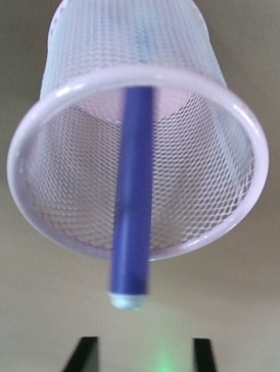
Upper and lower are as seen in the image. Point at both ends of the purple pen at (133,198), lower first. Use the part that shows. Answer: (126,308) and (140,86)
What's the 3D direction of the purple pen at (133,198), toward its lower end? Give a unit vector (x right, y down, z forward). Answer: x=-0.06, y=0.94, z=-0.32
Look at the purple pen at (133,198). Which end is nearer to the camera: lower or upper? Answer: Lower
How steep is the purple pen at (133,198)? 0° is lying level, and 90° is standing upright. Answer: 62°
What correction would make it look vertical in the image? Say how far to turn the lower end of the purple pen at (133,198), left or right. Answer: Turn it 4° right
